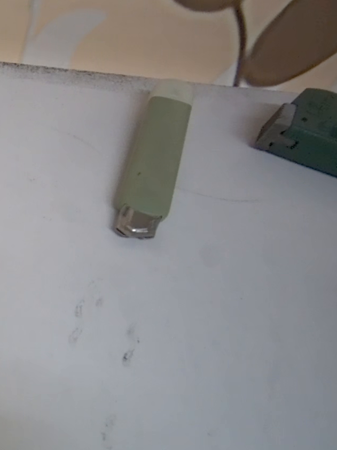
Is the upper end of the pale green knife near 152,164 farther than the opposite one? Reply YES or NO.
YES
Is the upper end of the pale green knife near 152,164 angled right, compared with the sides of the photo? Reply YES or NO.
YES
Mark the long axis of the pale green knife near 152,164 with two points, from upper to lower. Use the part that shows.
174,80 and 133,238
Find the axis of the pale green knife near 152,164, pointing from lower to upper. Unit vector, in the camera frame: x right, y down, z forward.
x=0.07, y=-0.63, z=0.78
